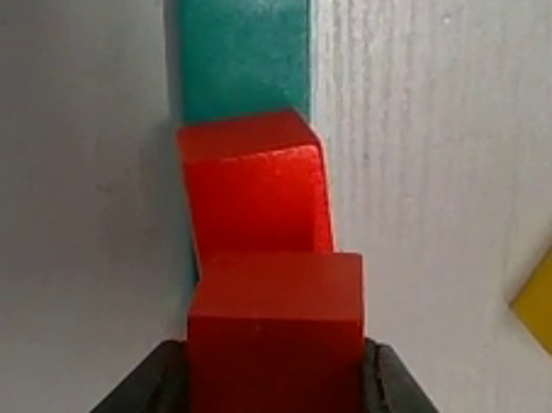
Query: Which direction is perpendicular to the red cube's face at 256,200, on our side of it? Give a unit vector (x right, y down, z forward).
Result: [0.09, 0.23, -0.97]
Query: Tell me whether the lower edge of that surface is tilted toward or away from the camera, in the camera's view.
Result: away from the camera
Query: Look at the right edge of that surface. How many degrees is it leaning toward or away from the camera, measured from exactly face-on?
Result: away from the camera by 4 degrees
